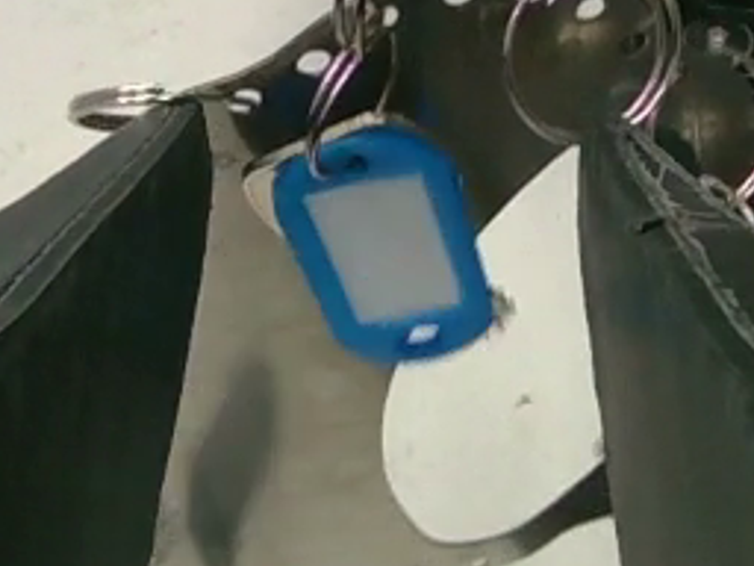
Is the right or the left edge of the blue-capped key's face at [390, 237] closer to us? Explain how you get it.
Normal (right, down, forward): (-0.13, 0.60, -0.79)
Result: The right edge
